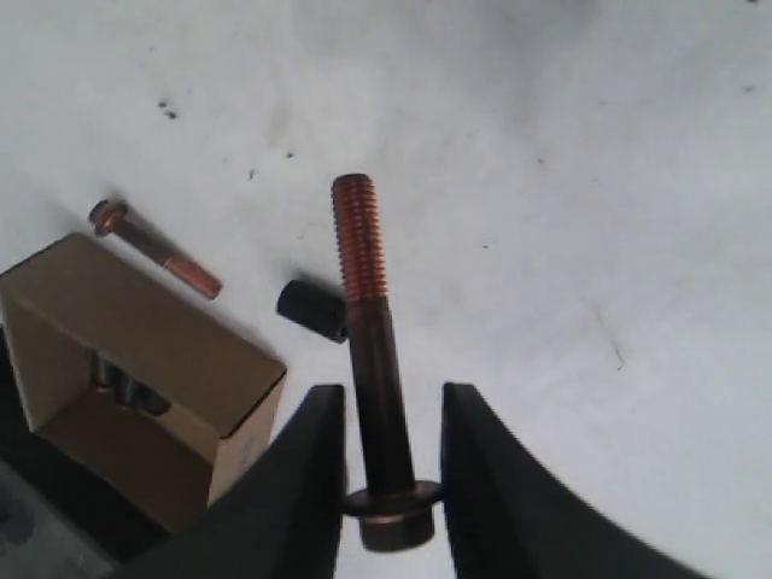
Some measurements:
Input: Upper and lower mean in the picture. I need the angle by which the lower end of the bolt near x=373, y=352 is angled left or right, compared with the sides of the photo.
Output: Right by 7°.
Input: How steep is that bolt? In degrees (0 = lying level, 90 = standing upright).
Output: 36°.
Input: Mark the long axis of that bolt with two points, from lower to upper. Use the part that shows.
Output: x=399, y=550 and x=350, y=175
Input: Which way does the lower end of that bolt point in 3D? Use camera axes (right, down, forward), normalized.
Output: [0.13, 0.98, -0.18]
